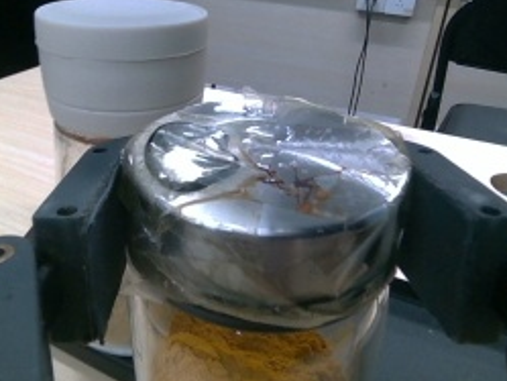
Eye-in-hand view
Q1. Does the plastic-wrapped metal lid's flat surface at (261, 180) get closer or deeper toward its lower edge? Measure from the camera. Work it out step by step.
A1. Normal (right, down, forward): [0.03, -0.82, -0.57]
Result: closer

